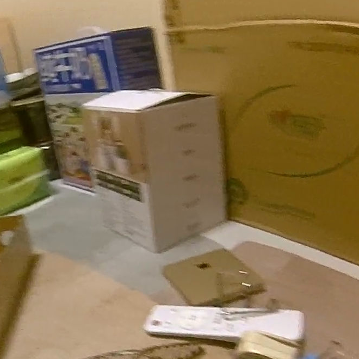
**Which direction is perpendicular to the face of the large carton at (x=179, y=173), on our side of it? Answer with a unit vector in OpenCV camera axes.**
x=0.66, y=0.19, z=-0.72

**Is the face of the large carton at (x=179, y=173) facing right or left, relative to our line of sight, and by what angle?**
Right by 42°

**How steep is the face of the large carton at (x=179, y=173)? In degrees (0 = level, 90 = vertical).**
89°

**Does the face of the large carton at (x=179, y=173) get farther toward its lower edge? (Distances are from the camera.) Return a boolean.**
True

